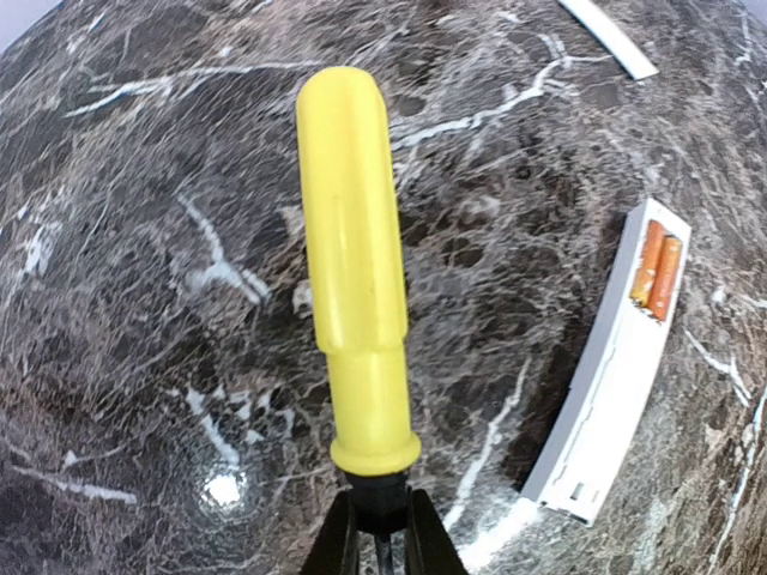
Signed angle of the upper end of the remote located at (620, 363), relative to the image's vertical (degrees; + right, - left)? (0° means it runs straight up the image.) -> 18
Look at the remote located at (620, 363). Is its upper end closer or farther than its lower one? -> farther
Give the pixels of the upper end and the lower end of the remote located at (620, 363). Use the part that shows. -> (660, 200) and (555, 517)
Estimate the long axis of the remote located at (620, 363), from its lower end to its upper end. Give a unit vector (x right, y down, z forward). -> x=0.47, y=-0.84, z=0.26
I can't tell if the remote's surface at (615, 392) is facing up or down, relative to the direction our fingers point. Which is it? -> up
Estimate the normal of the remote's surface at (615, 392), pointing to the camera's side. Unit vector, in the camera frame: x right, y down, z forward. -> x=0.05, y=-0.26, z=-0.96
